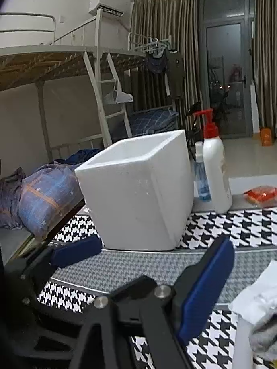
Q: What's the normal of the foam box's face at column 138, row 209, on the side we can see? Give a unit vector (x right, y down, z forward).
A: [-0.45, 0.43, -0.78]
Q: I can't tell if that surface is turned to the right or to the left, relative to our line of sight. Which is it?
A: To the left
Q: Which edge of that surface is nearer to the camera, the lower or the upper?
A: The upper edge
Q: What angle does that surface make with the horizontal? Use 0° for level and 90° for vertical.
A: 89°
